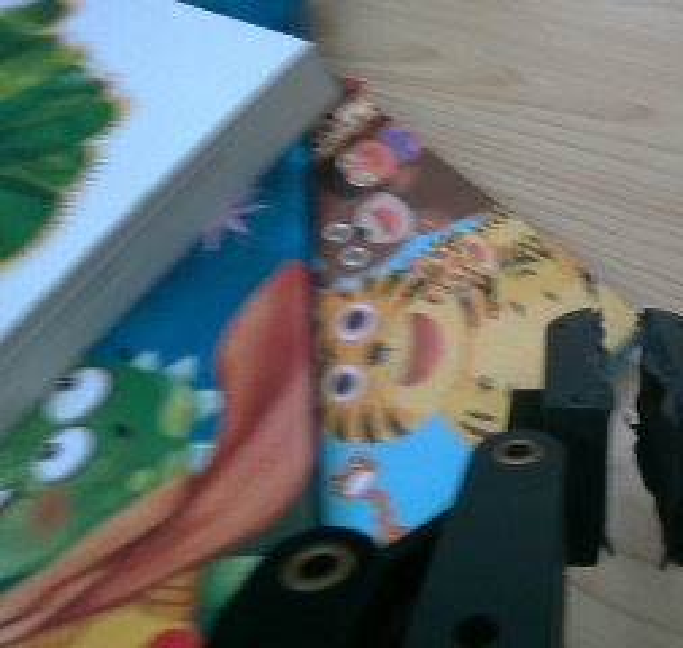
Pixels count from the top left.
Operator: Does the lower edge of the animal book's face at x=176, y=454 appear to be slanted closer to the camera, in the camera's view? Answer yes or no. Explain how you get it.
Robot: Normal (right, down, forward): x=-0.42, y=-0.49, z=-0.77
Result: yes
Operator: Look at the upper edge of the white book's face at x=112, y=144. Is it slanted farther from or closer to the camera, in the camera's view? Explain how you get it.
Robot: Normal (right, down, forward): x=-0.42, y=-0.48, z=-0.77
Result: farther
